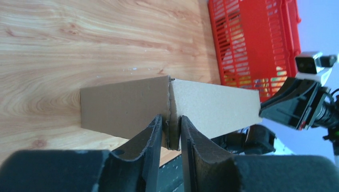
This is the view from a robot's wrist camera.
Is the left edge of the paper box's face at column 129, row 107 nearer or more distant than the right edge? more distant
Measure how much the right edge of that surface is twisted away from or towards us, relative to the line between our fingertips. 40° towards us
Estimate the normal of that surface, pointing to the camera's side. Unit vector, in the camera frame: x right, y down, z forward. (-0.65, -0.01, -0.76)
